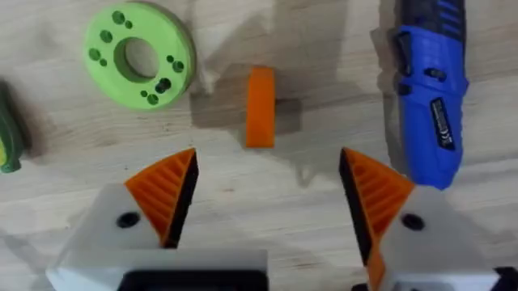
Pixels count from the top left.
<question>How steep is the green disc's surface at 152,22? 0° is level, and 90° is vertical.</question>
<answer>1 deg</answer>
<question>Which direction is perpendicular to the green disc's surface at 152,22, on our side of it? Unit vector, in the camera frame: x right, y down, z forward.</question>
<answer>x=-0.02, y=0.42, z=-0.91</answer>
